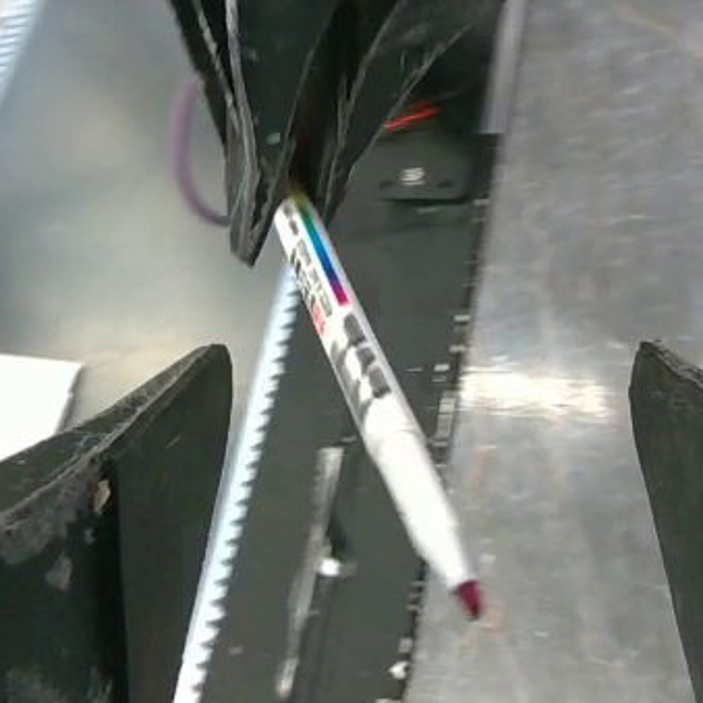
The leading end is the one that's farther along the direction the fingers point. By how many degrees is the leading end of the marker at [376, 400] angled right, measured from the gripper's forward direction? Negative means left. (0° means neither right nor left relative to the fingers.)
-21
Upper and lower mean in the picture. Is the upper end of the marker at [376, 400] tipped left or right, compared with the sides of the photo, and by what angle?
left by 24 deg
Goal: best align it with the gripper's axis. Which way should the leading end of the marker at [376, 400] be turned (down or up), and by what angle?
turn it up by 14 deg
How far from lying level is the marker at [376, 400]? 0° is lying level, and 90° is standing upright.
18 deg
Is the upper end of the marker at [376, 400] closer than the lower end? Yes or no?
no
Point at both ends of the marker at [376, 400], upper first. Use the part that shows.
[284, 192] and [474, 619]
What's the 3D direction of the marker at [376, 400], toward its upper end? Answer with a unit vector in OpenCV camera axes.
x=-0.28, y=-0.63, z=0.72
